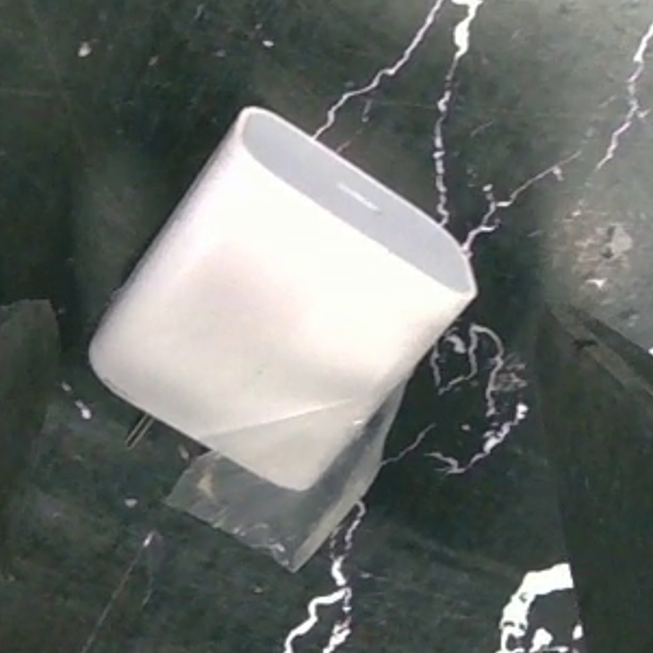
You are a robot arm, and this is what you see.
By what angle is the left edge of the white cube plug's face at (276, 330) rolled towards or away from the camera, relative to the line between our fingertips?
5 degrees away.
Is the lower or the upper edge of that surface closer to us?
Upper.
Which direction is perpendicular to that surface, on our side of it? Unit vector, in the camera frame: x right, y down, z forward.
(-0.08, 0.41, -0.91)
